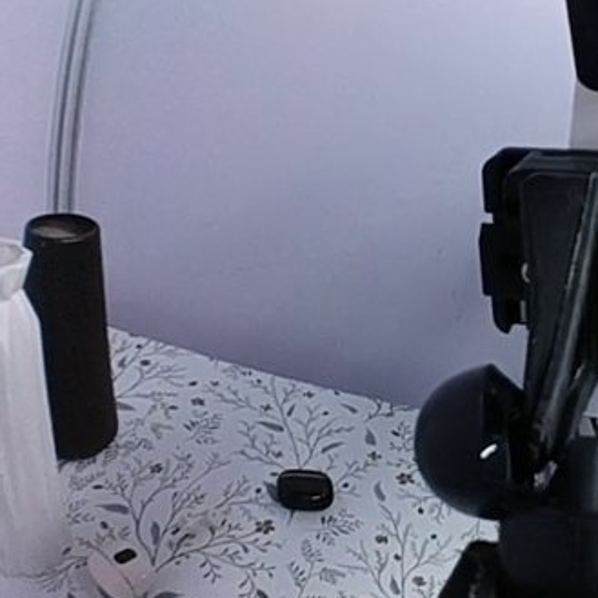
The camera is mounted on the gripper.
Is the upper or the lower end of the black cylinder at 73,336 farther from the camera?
lower

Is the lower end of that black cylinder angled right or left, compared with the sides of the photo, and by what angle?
right by 6°

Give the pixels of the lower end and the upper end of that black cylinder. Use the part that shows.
91,458 and 66,214

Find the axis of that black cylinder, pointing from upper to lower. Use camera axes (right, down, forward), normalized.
x=-0.06, y=0.93, z=0.37

